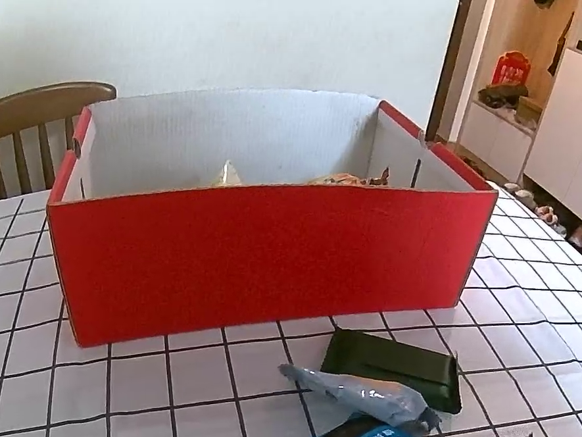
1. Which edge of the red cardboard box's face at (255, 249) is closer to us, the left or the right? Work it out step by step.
Normal (right, down, forward): [0.22, 0.56, -0.80]
Result: Left.
